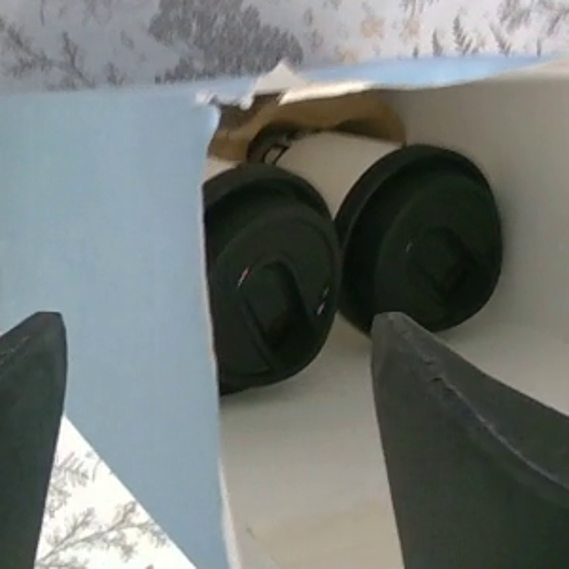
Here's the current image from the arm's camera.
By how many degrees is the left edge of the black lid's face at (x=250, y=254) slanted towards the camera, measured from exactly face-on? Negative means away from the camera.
40
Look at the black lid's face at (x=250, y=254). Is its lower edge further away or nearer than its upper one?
Further away
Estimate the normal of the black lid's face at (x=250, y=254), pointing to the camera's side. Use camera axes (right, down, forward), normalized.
(0.63, 0.36, -0.69)
